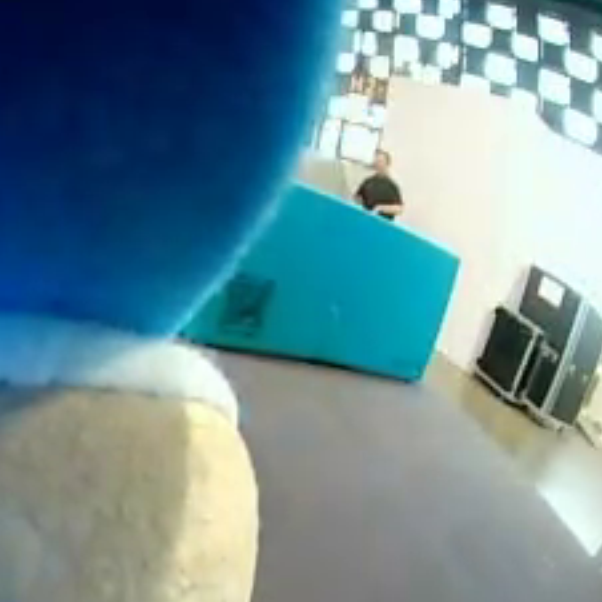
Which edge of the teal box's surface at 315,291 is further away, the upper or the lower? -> the lower edge
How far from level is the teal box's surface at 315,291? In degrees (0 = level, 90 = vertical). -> 90 deg
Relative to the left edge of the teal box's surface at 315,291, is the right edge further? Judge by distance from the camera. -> yes
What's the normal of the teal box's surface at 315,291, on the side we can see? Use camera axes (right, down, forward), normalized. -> x=0.59, y=0.36, z=-0.72
